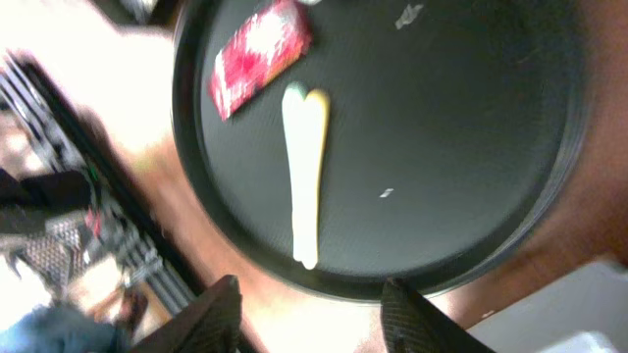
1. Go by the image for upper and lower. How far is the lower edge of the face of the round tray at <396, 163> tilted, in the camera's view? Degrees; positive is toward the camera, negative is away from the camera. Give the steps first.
Normal (right, down, forward): [-0.35, 0.21, -0.91]
Result: -10
